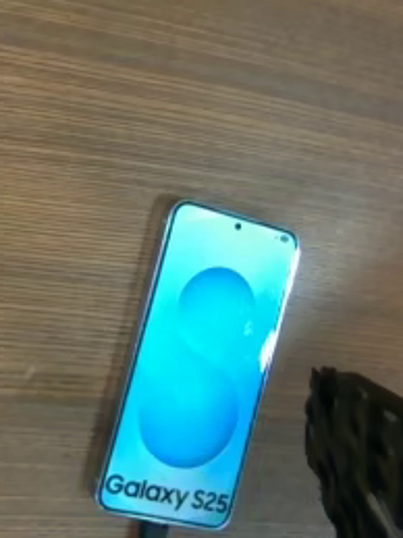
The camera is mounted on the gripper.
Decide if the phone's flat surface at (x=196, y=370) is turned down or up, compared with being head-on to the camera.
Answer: Down
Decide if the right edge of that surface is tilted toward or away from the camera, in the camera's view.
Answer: Away
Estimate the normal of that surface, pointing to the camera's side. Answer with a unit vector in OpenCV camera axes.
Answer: x=0.47, y=0.13, z=-0.87
